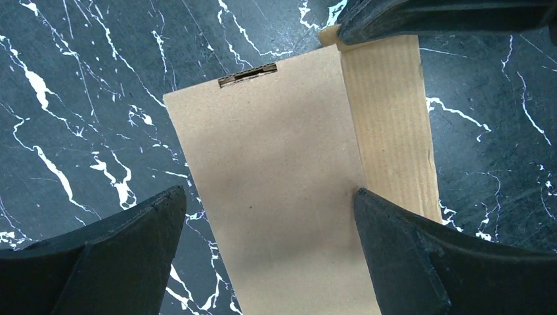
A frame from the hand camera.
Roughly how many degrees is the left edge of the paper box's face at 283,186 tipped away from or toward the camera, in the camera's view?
Away from the camera by 4°.
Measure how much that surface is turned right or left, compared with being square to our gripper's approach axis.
Left by 7°.
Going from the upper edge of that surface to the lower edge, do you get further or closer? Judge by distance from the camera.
Further.
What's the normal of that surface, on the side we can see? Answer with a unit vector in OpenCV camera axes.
[-0.08, 0.26, -0.96]
